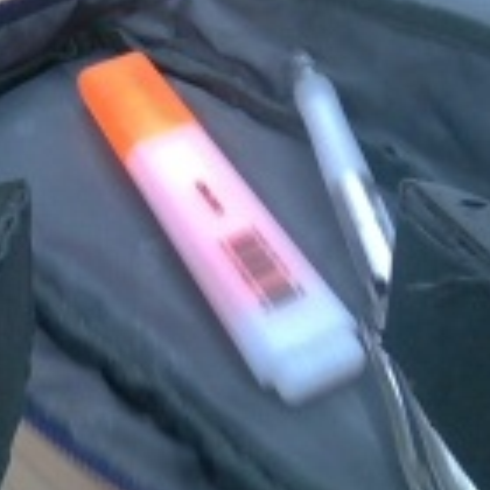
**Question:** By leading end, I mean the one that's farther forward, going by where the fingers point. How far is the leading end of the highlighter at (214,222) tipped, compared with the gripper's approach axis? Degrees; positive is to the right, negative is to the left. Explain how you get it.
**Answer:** Ends: upper (99,59); lower (333,391)
Axis, lower to upper (right, down, forward): x=-0.49, y=-0.68, z=0.54
Fingers: x=-0.12, y=-0.37, z=0.92
Result: -27

